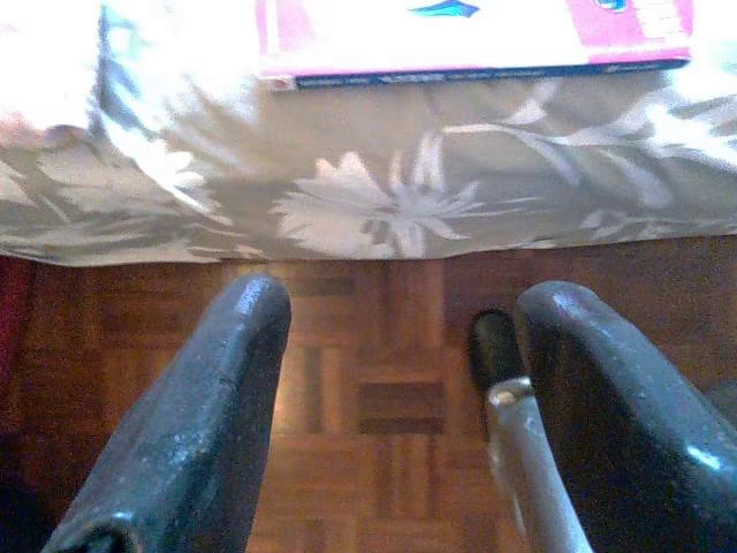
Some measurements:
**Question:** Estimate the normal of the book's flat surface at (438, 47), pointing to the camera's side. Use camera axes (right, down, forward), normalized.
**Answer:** (-0.01, 0.13, -0.99)

